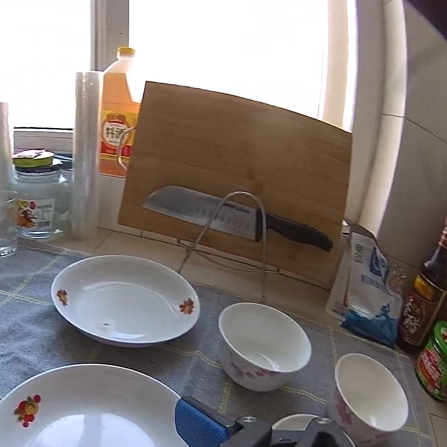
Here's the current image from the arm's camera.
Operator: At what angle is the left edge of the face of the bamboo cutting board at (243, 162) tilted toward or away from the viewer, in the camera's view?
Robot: 6 degrees toward the viewer
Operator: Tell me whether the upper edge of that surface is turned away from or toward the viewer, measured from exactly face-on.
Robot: Away from the viewer
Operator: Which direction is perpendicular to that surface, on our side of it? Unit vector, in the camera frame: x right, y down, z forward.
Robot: [0.04, -0.07, -1.00]
